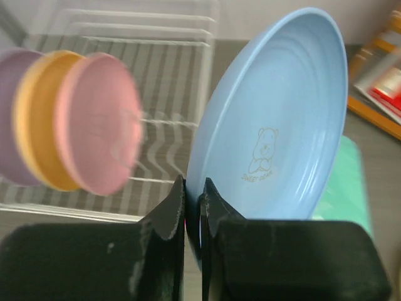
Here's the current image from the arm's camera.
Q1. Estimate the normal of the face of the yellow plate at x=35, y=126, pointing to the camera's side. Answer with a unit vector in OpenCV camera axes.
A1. x=0.95, y=0.04, z=-0.31

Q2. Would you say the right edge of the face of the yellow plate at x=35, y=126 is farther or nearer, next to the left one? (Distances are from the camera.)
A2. farther

